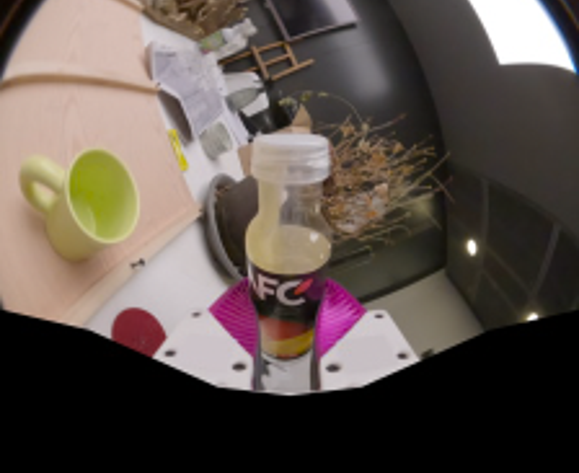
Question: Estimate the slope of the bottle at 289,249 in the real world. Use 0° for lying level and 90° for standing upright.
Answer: 22°.

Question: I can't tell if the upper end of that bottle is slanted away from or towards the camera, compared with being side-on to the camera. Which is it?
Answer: Towards.

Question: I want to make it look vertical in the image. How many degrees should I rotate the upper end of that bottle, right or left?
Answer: Turn it 1° left.

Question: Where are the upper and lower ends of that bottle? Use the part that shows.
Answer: 290,134 and 288,360

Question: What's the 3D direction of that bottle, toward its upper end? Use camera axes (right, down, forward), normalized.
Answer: (0.01, -0.91, -0.42)

